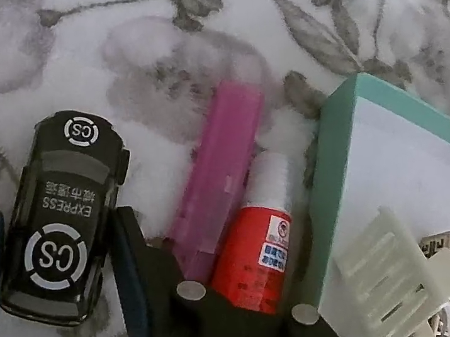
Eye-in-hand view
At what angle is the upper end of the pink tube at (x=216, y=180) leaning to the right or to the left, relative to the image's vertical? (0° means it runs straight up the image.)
to the right by 18°
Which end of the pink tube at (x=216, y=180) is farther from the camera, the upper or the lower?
the upper end
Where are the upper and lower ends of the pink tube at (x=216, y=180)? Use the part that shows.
(x=244, y=82) and (x=179, y=276)
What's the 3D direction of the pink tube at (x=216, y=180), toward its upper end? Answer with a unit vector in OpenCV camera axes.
[0.27, -0.87, 0.40]
